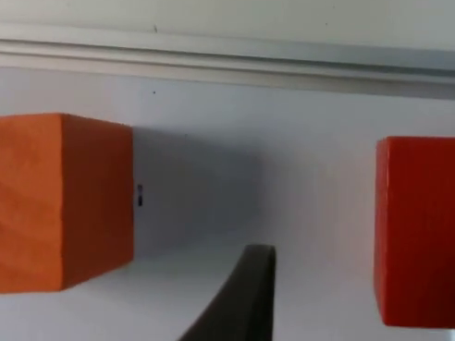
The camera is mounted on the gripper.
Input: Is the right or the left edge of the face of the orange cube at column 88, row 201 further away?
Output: The right edge
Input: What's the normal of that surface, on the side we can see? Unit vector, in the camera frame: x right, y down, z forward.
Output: (0.97, -0.02, -0.23)
